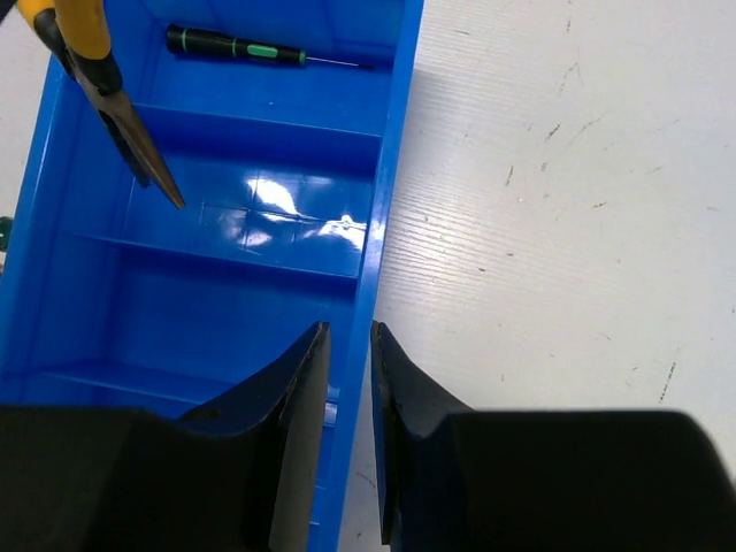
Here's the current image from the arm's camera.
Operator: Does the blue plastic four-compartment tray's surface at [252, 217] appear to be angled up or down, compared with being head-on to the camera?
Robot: up
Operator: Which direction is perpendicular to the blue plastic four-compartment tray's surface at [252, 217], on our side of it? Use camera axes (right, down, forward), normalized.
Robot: x=-0.05, y=-0.10, z=-0.99
